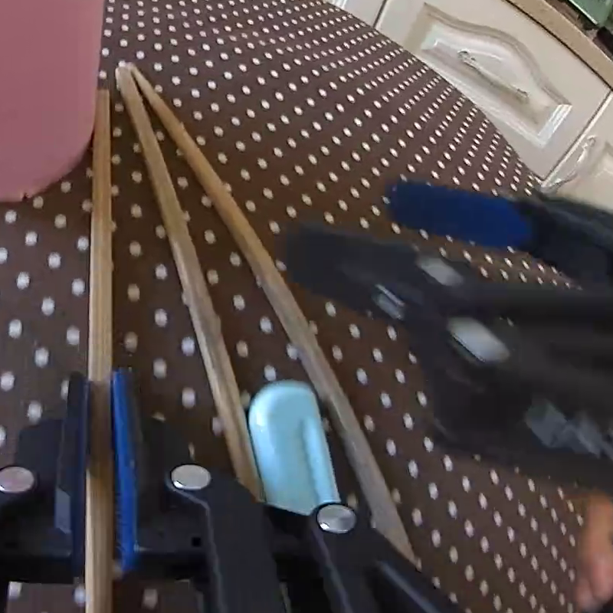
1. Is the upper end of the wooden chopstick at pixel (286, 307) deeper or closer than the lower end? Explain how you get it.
Ends: upper (130, 65); lower (405, 564)
Axis, lower to upper (right, down, forward): (-0.50, -0.83, 0.24)
Result: deeper
